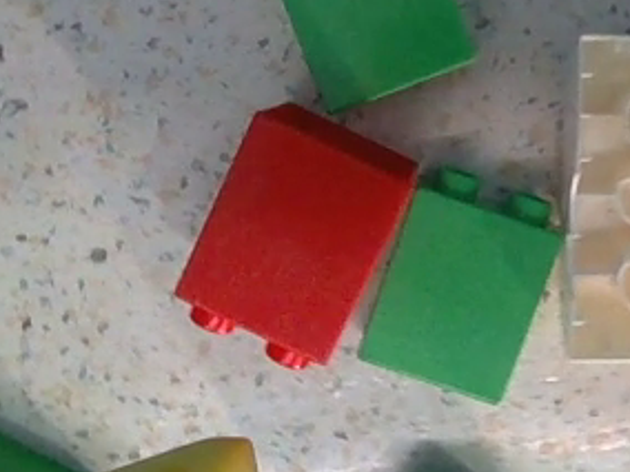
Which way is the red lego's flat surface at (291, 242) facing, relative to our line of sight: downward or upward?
Down.

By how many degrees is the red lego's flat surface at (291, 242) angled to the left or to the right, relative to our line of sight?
Left by 9°.

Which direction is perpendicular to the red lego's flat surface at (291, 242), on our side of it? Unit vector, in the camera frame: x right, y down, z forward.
x=-0.13, y=0.19, z=-0.97

